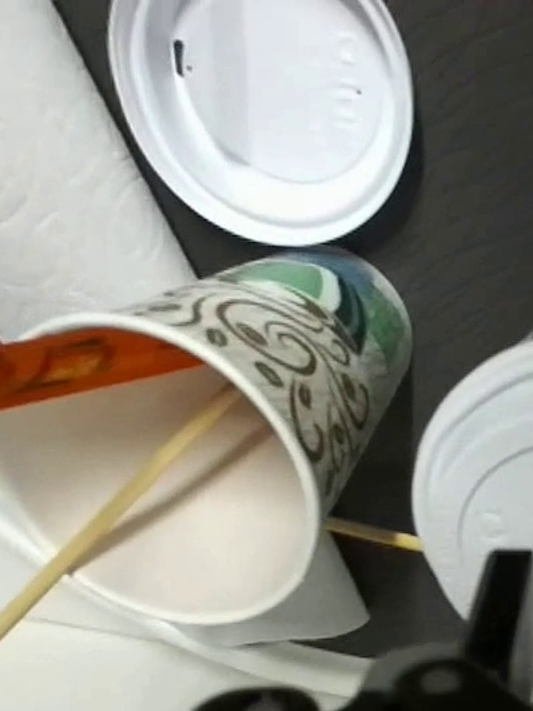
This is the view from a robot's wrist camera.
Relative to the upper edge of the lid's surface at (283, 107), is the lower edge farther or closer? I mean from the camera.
Farther
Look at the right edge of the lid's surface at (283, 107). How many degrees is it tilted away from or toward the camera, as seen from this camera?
Toward by 25°
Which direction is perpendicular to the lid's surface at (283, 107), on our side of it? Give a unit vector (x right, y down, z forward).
[-0.43, 0.35, -0.83]
